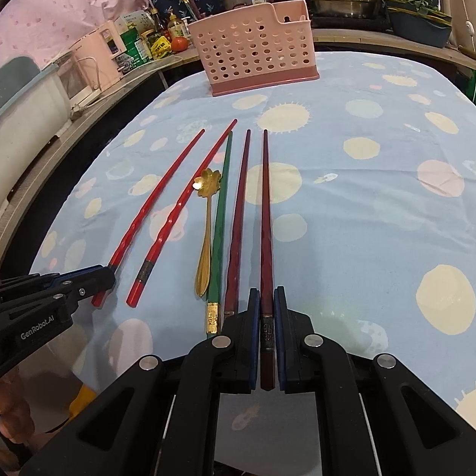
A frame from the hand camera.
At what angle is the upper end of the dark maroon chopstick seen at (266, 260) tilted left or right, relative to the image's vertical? left by 1°
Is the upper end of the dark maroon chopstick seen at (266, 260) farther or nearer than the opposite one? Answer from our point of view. farther
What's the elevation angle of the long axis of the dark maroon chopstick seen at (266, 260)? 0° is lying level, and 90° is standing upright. 6°
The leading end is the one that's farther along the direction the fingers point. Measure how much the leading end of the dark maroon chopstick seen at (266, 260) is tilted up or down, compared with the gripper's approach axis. up by 35°
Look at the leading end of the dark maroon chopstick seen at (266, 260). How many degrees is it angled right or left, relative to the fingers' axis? left by 1°
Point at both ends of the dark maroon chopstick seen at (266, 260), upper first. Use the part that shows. (265, 130) and (268, 390)
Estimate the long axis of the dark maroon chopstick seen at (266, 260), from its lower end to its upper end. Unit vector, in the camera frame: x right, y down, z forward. (0.07, -0.77, 0.64)
